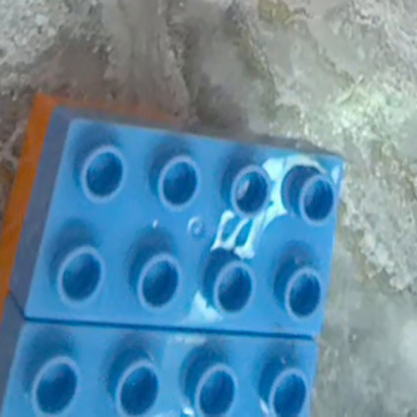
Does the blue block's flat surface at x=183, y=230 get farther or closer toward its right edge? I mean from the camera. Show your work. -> Normal (right, down, forward): [0.31, 0.20, -0.93]
Result: farther
